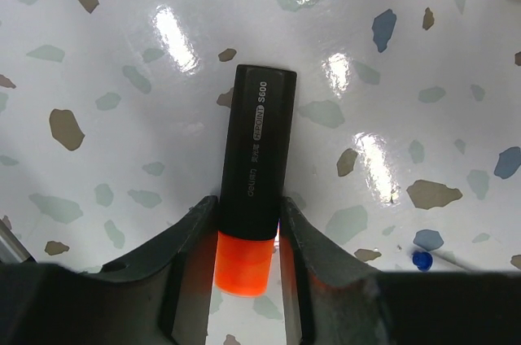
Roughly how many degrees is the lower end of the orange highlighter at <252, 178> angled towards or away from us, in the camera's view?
18° away
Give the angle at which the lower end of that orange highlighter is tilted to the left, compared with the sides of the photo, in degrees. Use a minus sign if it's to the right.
7
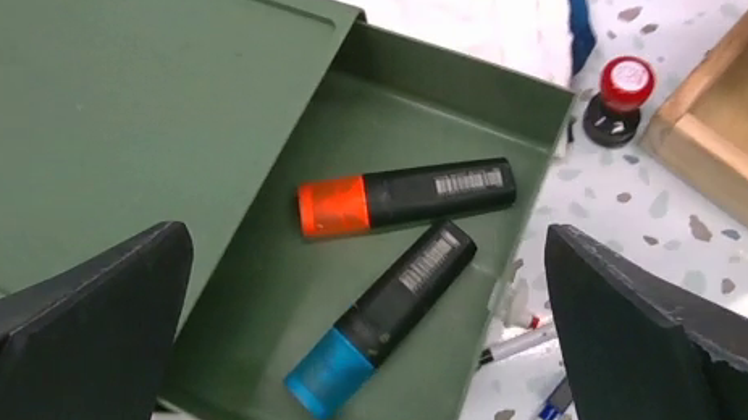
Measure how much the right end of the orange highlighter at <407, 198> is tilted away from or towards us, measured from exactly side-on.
4° away
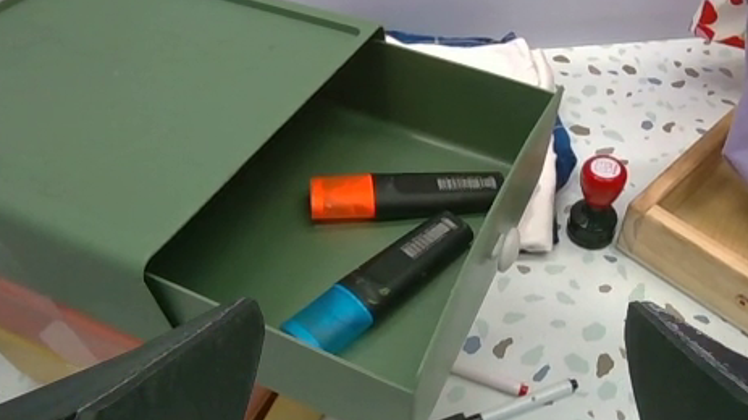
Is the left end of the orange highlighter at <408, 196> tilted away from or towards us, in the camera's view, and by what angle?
8° towards
